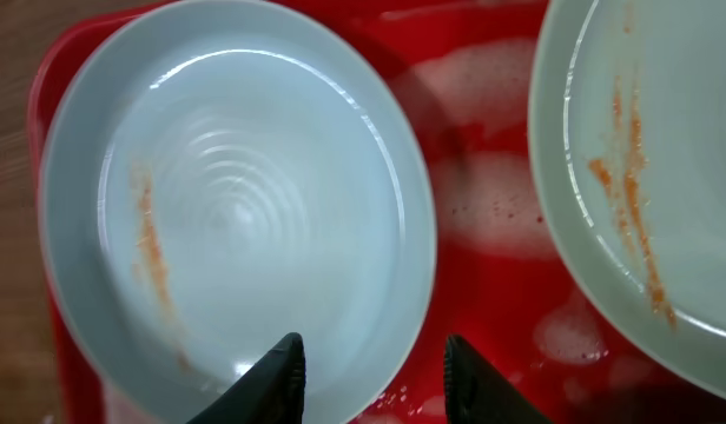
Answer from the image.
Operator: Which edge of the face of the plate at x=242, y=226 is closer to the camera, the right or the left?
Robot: the right edge
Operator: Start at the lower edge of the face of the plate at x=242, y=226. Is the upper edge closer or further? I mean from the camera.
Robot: closer
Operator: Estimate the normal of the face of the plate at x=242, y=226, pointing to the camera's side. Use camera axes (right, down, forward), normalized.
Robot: x=-0.29, y=0.08, z=-0.95
